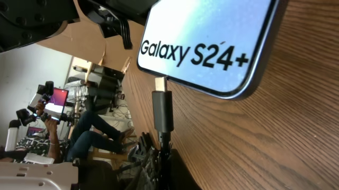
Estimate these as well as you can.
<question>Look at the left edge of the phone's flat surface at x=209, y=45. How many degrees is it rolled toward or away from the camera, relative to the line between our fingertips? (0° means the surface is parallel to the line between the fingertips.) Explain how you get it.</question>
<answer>Normal (right, down, forward): [-0.74, -0.14, -0.66]
Line between the fingertips: [1.00, 0.01, 0.00]
Result: 48 deg away.</answer>
